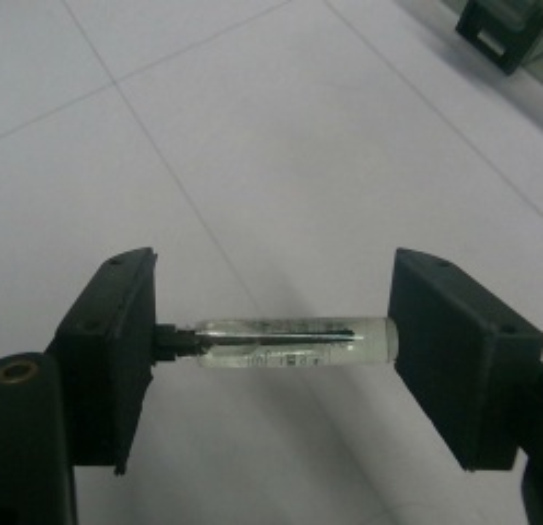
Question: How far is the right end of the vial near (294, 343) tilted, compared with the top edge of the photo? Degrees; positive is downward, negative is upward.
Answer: -2

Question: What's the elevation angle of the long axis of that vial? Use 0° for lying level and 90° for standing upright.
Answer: 3 degrees

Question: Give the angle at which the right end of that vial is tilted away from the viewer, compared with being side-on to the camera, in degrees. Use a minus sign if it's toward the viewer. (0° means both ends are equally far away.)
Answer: 7

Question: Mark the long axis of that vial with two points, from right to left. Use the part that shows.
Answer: (397, 339) and (195, 347)

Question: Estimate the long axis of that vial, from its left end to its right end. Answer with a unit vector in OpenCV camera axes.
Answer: (1.00, -0.04, 0.07)

